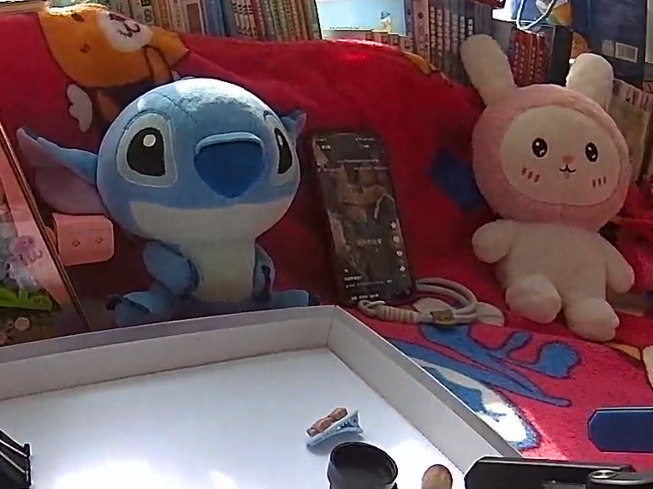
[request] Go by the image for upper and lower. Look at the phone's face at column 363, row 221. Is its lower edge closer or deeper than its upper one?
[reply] closer
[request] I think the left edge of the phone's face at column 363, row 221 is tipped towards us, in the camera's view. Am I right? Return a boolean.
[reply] true
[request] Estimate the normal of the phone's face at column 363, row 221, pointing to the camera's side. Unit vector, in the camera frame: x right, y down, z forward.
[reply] [0.42, -0.20, -0.89]
